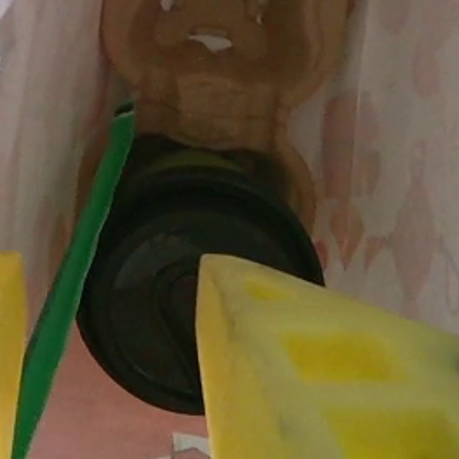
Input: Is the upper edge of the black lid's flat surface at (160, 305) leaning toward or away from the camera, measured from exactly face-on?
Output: Toward
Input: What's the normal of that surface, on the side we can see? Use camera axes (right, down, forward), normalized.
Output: [0.06, 0.28, -0.96]
